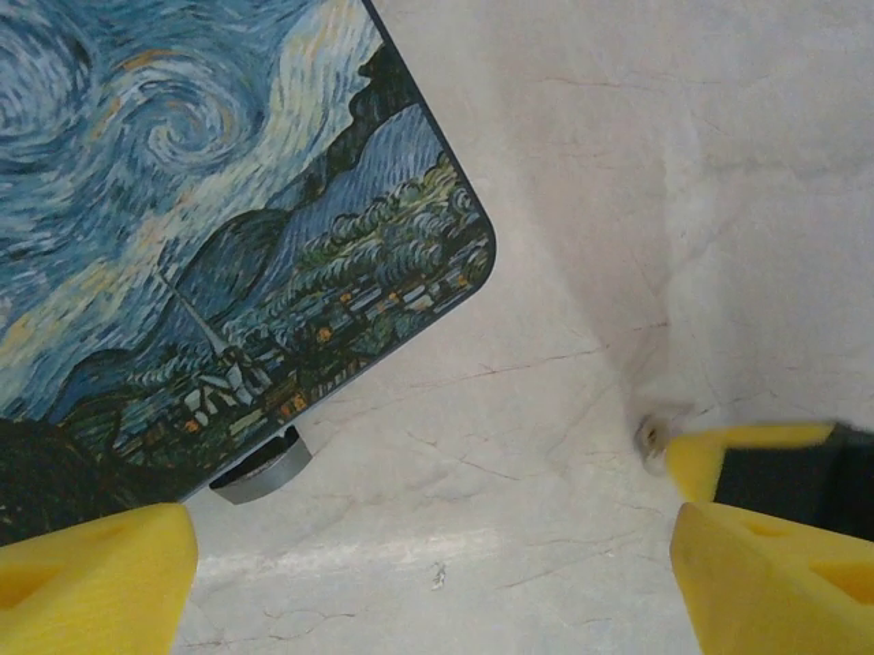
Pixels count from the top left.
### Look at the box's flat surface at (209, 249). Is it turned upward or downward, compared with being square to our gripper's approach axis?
Up

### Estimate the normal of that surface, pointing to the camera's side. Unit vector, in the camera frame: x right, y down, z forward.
[0.38, 0.09, -0.92]

